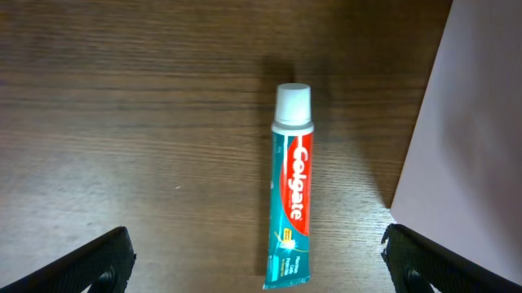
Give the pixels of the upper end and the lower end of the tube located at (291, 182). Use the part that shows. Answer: (297, 83) and (285, 290)
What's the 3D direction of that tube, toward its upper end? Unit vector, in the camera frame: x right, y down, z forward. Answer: (0.00, -0.91, -0.41)
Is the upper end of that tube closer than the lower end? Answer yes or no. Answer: Yes
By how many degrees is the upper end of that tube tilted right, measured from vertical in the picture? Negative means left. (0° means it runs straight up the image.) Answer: 3
